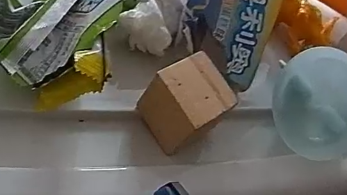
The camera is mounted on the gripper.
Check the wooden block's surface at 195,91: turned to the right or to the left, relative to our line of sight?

Right

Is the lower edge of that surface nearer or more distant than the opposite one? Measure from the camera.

Nearer

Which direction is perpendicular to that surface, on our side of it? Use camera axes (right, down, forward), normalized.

x=0.39, y=-0.46, z=-0.80

